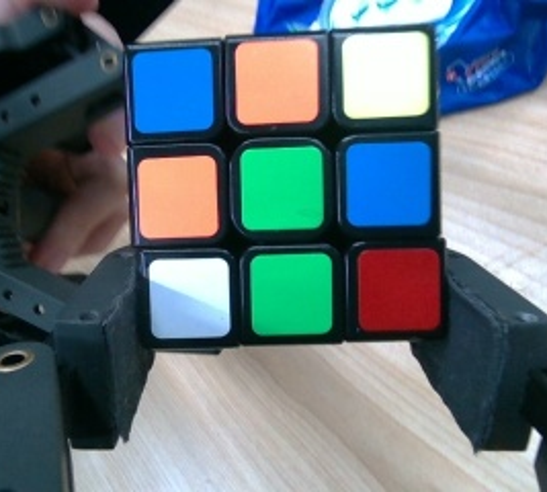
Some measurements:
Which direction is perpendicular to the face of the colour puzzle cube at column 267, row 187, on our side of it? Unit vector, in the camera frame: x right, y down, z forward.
x=0.00, y=0.07, z=-1.00
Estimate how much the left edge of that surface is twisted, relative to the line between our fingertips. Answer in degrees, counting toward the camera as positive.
-4
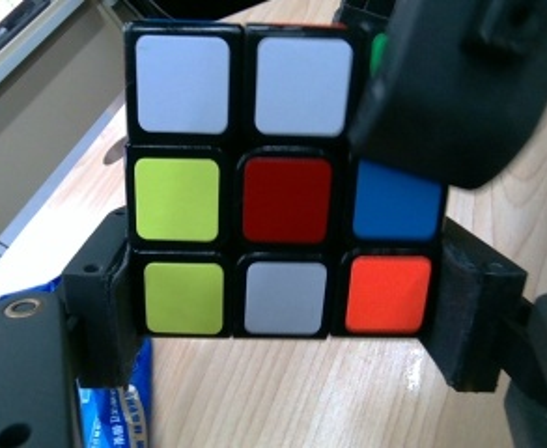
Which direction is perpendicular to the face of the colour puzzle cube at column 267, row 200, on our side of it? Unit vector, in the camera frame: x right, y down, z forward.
x=0.06, y=0.28, z=-0.96
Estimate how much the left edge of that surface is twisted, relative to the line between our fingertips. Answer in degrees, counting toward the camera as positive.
-3
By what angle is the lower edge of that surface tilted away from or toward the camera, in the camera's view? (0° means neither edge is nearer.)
13° away from the camera
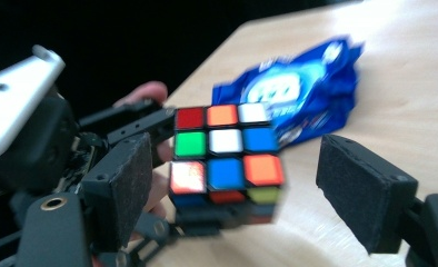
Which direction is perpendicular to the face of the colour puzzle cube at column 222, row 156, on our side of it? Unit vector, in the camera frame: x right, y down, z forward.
x=-0.03, y=-0.62, z=-0.78
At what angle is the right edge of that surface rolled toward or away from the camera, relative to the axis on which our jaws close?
3° toward the camera
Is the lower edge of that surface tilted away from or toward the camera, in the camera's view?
toward the camera
